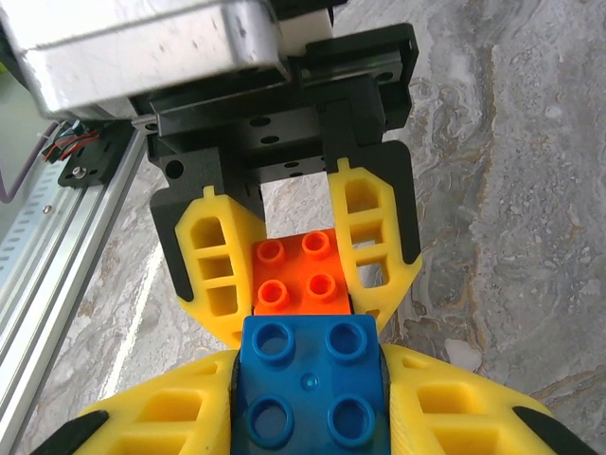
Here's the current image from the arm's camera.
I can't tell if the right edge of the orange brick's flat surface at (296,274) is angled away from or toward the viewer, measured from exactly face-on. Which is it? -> Toward the viewer
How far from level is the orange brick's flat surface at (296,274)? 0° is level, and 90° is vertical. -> 10°
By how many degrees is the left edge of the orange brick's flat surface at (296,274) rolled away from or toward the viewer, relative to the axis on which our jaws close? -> 8° away from the viewer
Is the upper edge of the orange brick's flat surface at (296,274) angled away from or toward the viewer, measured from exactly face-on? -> Away from the viewer
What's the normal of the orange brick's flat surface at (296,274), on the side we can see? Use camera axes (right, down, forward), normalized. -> [-0.16, -0.51, -0.85]
